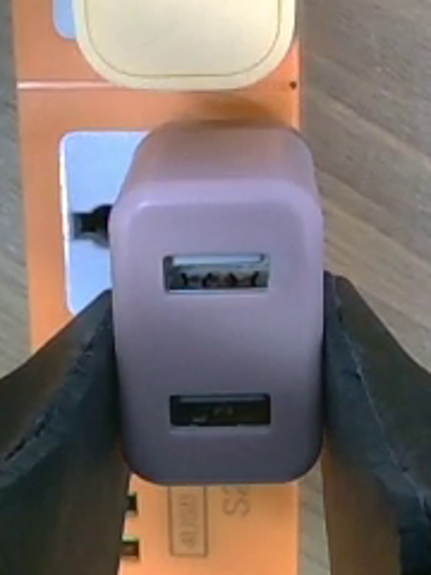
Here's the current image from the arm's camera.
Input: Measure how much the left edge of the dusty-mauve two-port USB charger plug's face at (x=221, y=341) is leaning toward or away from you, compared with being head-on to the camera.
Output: 0°
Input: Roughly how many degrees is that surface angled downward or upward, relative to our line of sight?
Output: down by 22°
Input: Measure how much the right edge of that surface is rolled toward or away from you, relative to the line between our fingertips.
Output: away by 3°
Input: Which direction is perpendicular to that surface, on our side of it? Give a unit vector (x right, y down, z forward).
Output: [0.00, 0.32, -0.95]
